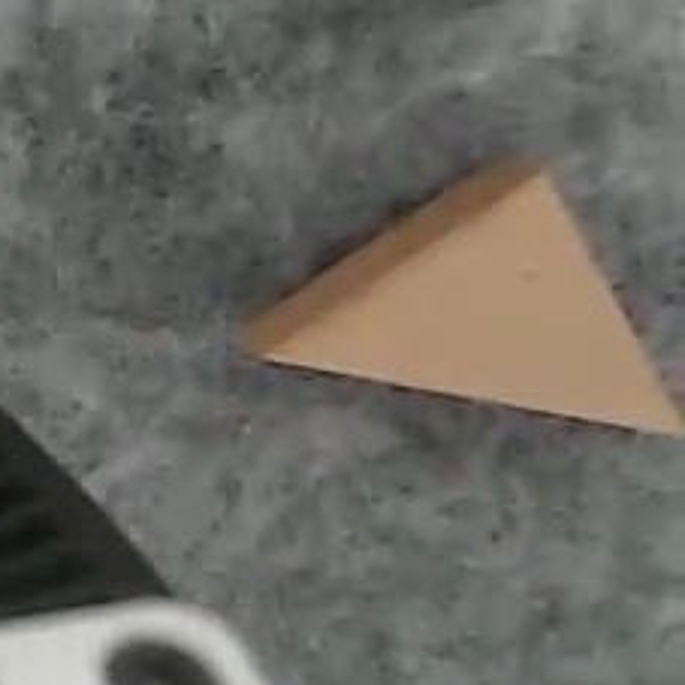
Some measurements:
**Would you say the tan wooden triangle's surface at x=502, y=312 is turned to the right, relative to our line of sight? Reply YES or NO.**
YES

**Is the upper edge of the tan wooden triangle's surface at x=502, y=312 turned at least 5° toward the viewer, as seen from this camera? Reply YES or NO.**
YES

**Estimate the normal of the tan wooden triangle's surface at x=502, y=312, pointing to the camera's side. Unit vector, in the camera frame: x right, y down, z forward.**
x=0.41, y=0.31, z=-0.86

